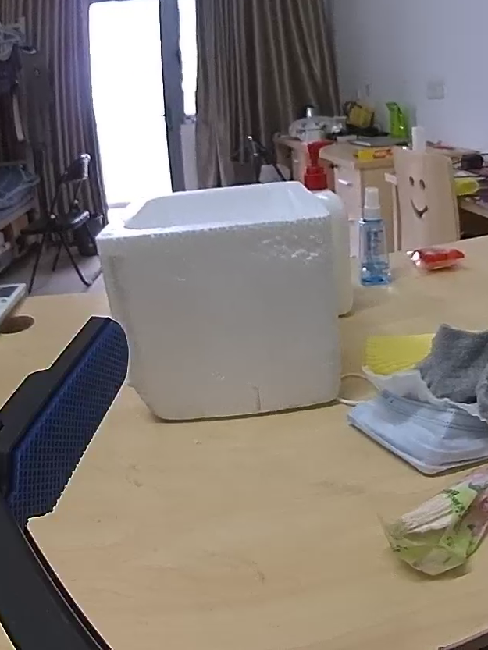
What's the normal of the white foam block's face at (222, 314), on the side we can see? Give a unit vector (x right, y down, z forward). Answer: x=0.04, y=0.43, z=-0.90
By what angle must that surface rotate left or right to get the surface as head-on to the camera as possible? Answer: 0 degrees
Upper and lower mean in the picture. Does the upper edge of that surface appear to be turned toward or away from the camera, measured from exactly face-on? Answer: Toward
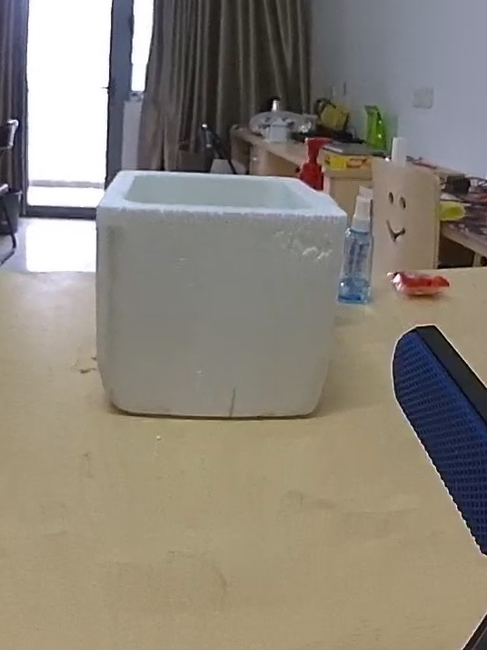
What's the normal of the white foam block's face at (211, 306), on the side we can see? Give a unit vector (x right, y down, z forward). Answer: x=0.12, y=0.40, z=-0.91
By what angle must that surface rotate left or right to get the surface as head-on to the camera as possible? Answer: Turn it left by 4 degrees
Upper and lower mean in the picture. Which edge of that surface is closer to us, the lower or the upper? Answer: Upper
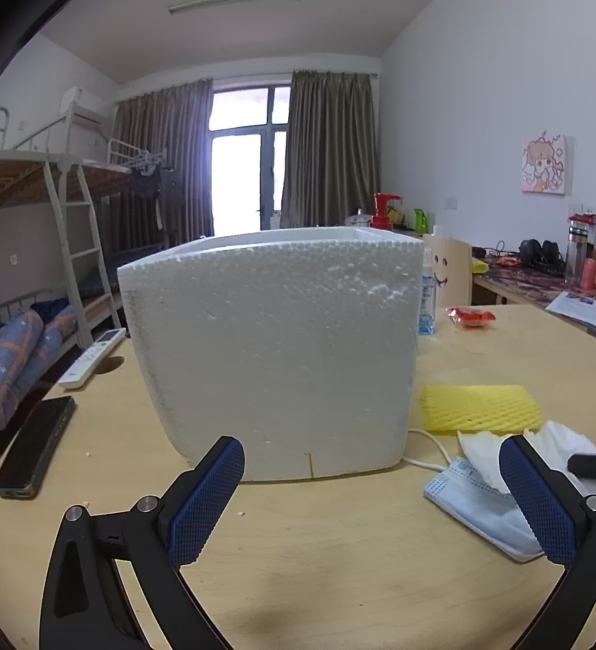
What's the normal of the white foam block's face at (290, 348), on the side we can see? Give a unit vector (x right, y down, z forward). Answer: x=0.00, y=0.35, z=-0.94
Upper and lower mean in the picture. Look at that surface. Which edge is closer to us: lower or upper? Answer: Upper
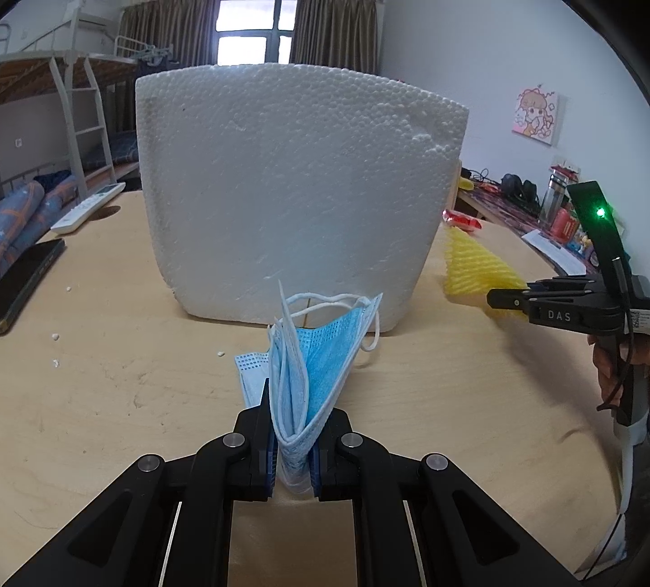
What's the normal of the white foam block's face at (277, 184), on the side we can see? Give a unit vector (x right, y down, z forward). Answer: x=0.06, y=0.61, z=-0.79
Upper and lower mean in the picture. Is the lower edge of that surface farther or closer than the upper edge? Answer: Farther
